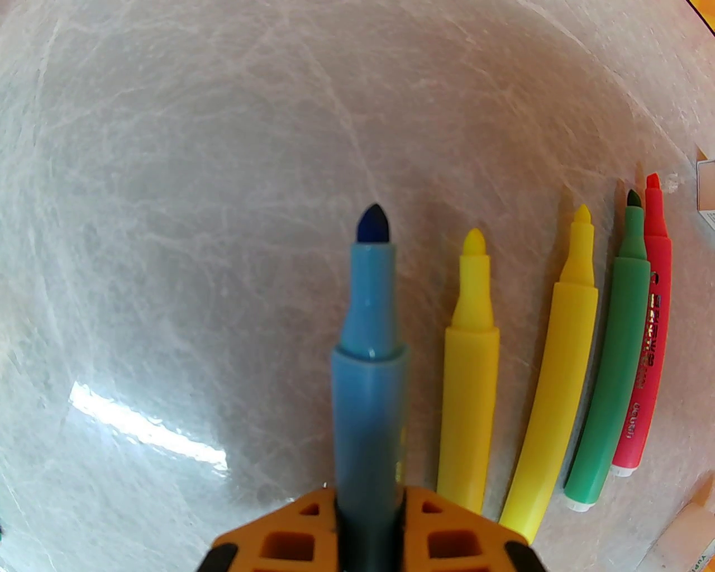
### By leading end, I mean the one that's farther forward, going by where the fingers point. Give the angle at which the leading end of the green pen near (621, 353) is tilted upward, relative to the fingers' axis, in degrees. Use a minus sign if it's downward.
67

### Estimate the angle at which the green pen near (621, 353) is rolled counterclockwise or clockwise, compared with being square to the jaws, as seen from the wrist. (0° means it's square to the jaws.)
8 degrees CW

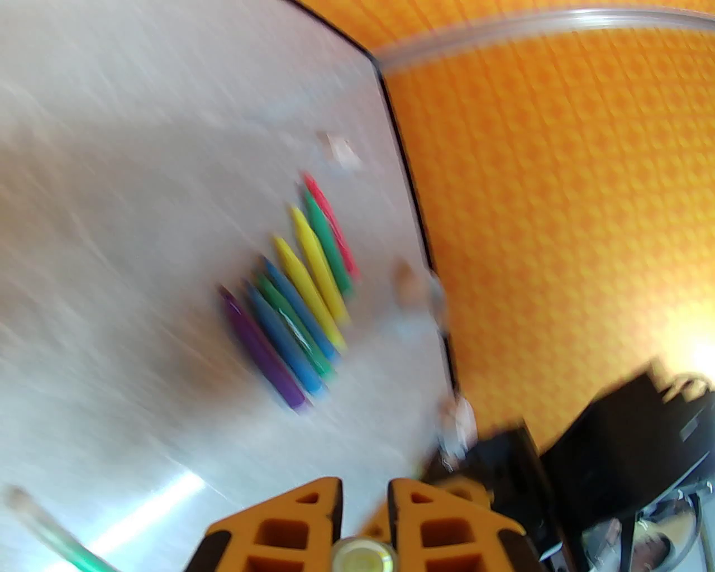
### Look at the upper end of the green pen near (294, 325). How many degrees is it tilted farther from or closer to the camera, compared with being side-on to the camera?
29 degrees closer

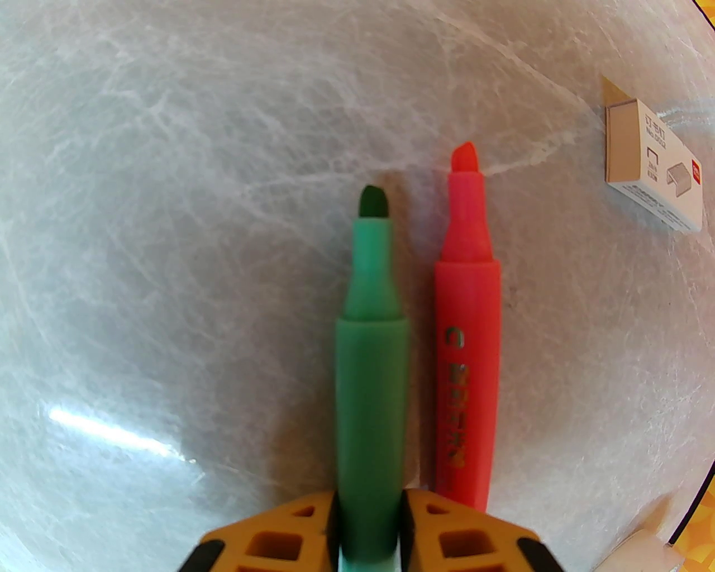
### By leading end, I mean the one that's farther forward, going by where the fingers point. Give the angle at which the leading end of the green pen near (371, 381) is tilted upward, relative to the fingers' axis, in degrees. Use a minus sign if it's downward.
67

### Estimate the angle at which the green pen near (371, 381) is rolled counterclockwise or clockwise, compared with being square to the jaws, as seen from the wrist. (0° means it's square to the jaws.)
1 degree CW

